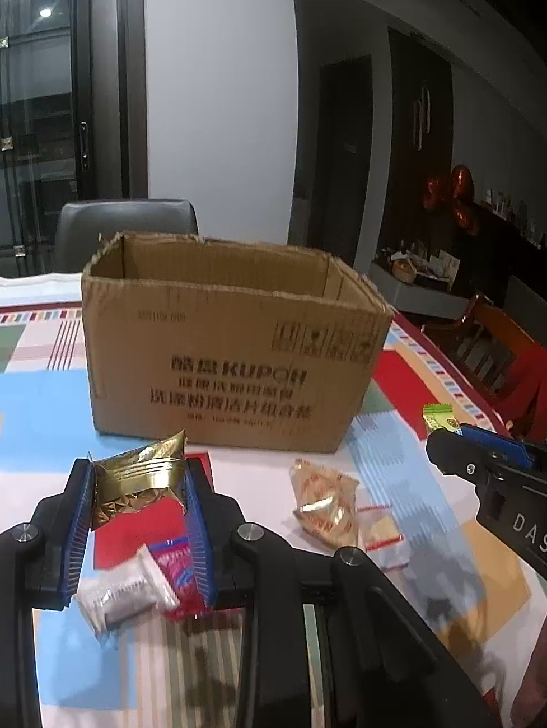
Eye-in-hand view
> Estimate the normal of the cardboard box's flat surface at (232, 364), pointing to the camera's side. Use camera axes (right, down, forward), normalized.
[0.14, 0.57, -0.81]
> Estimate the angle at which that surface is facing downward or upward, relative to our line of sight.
down by 35°
